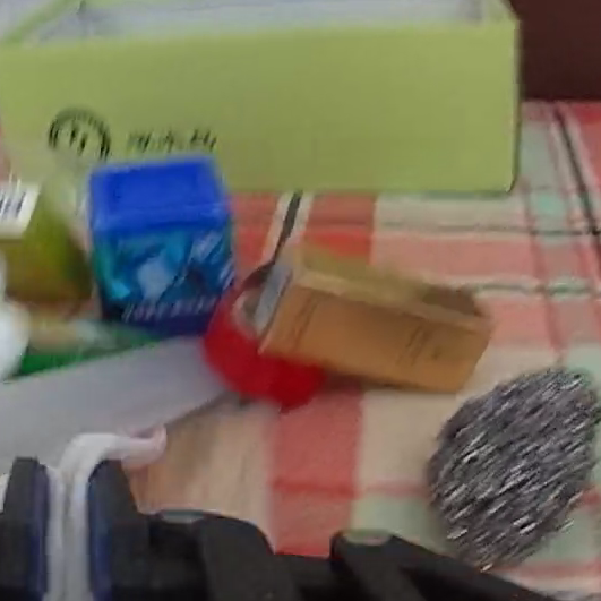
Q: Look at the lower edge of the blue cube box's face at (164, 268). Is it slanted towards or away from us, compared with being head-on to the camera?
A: away from us
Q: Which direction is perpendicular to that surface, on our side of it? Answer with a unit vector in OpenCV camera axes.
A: (0.19, 0.49, -0.85)
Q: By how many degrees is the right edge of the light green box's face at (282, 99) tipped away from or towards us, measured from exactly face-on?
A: 7 degrees towards us
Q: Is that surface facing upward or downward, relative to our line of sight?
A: downward
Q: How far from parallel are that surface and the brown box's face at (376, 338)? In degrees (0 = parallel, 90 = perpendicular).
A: 19 degrees
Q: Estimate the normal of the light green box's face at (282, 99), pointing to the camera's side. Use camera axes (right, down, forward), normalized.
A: (-0.11, 0.58, -0.81)
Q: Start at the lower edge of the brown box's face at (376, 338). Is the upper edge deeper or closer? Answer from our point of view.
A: closer
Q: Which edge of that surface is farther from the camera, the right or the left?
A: the right edge
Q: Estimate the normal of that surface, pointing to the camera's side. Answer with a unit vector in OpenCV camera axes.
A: (0.20, 0.50, -0.84)
